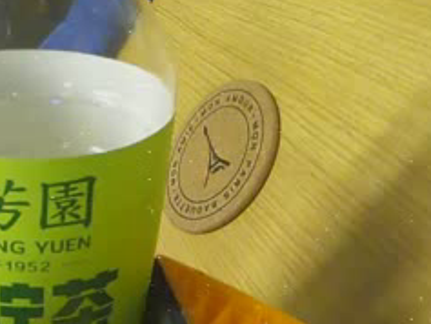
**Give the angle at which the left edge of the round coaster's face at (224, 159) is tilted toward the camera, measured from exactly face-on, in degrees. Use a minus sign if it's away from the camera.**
-53

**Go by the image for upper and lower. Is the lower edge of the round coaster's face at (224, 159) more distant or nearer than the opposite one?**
Nearer

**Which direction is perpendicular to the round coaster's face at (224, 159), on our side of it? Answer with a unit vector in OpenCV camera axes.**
(-0.76, -0.32, -0.56)

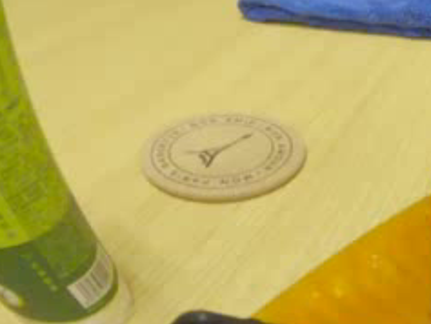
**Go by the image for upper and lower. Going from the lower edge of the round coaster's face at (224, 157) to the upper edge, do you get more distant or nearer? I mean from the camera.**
More distant

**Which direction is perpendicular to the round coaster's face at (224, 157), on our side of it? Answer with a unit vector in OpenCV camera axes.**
(-0.16, -0.80, -0.57)

